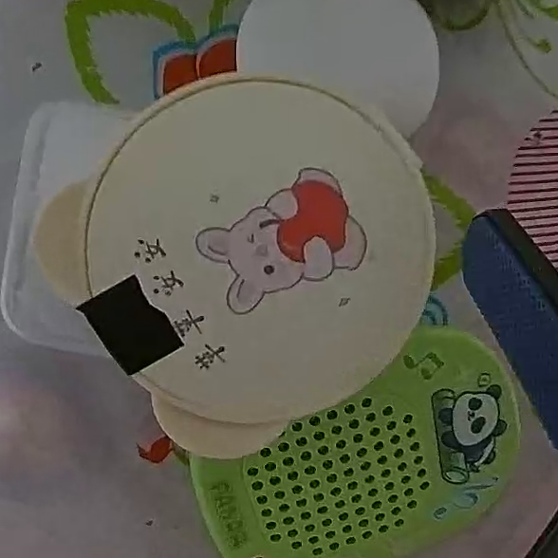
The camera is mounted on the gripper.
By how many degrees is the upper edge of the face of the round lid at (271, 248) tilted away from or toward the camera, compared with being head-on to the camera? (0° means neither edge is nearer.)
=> 2 degrees toward
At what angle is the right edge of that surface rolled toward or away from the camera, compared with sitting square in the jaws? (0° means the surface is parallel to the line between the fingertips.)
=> 2 degrees away
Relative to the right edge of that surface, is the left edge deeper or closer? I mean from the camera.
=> closer
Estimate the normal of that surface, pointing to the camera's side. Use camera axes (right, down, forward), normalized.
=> x=0.15, y=0.08, z=-0.99
